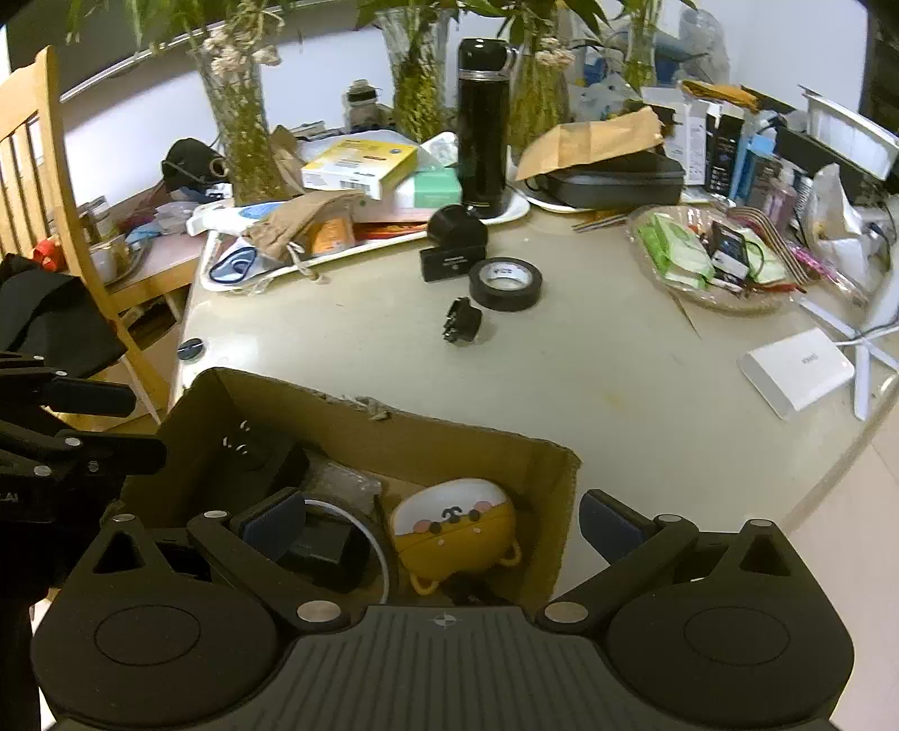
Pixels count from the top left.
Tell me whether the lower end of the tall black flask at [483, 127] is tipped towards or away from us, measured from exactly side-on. away
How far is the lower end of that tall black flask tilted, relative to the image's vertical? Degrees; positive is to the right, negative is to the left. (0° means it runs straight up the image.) 1
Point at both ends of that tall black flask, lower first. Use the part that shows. [484, 219] and [480, 38]
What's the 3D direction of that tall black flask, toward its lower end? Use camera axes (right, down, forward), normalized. [0.04, 0.72, 0.70]
